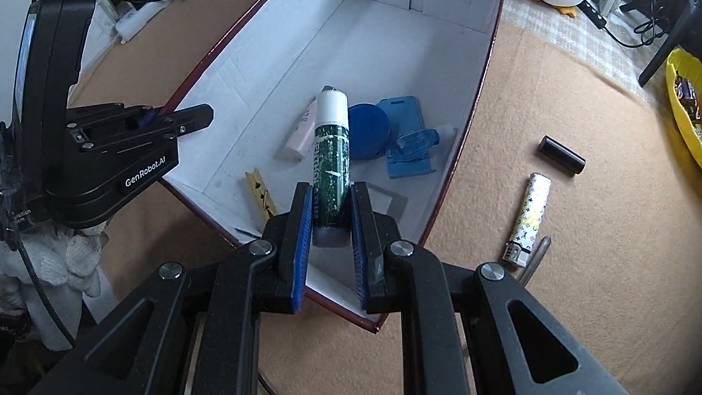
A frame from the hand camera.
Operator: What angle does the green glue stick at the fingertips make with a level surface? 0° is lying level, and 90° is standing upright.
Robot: 0 degrees
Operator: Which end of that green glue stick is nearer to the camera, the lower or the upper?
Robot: lower
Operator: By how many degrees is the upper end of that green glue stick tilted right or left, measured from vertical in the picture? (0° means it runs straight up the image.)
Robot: 0 degrees
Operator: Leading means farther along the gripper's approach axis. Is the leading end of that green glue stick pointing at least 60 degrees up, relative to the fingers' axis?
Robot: no
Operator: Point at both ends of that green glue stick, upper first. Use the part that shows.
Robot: [331, 89] and [332, 247]
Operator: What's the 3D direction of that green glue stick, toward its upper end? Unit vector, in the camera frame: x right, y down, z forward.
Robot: x=-0.03, y=-0.97, z=0.25
